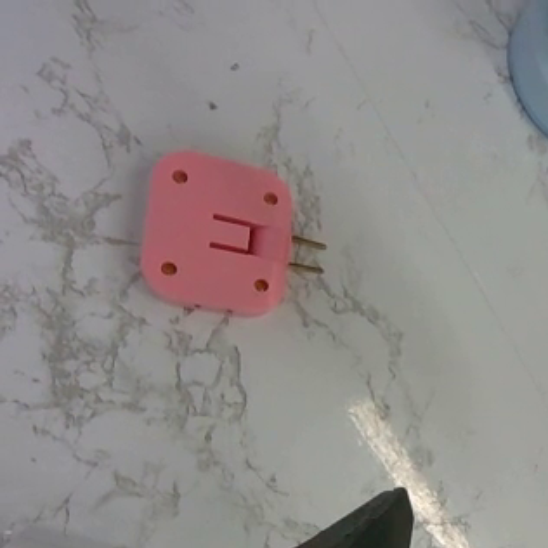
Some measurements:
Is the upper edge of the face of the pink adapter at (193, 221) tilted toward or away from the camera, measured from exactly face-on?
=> Away.
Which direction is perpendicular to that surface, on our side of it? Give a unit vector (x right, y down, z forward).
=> (0.17, -0.23, -0.96)
